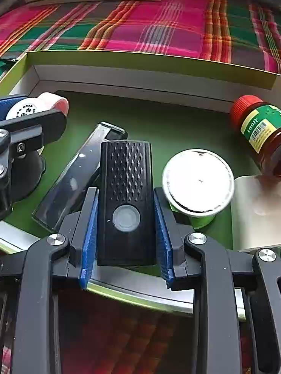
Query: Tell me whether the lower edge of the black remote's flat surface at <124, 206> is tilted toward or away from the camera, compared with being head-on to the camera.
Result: toward the camera
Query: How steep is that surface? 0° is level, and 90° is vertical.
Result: 5 degrees
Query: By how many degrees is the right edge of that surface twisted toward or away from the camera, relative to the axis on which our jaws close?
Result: toward the camera by 3 degrees
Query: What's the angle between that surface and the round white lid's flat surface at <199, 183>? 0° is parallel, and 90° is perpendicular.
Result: 4 degrees
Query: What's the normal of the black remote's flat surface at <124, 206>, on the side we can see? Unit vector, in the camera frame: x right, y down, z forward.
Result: [0.01, -0.34, -0.94]
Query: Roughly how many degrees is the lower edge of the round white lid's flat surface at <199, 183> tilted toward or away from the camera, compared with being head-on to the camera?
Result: toward the camera by 25 degrees
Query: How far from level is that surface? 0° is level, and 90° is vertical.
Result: 2 degrees
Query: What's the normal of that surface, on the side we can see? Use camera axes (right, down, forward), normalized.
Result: [-0.01, -0.40, -0.92]
